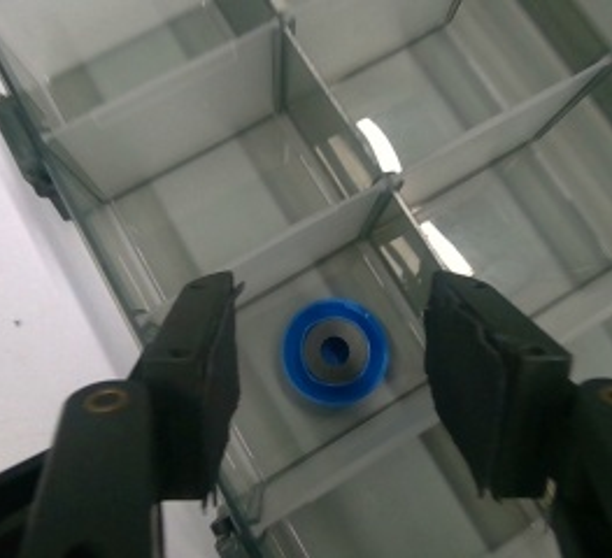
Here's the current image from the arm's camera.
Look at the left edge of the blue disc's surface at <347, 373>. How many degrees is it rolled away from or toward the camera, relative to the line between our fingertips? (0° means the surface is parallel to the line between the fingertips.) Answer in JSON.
{"direction": "toward", "degrees": 2}
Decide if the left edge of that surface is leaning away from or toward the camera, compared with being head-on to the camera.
toward
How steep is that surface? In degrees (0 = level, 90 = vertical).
5 degrees
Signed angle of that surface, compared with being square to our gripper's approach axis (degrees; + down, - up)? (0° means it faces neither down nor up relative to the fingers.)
-25
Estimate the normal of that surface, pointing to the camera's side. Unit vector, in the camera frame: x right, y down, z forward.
[0.07, -0.12, -0.99]
